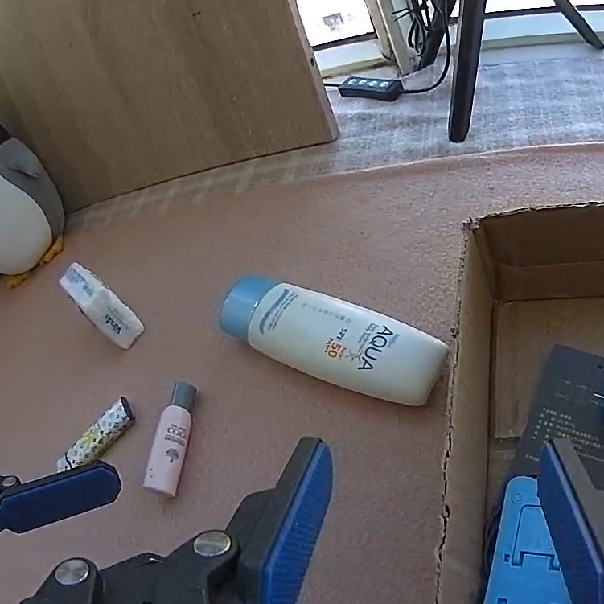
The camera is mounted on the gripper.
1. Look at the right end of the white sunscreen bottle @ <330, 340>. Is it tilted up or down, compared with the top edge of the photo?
down
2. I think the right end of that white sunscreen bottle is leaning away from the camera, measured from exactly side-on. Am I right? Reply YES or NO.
NO
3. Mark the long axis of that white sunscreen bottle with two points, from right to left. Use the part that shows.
<438, 382> and <224, 295>
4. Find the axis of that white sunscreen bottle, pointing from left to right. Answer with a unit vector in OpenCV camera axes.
x=0.76, y=0.28, z=-0.59
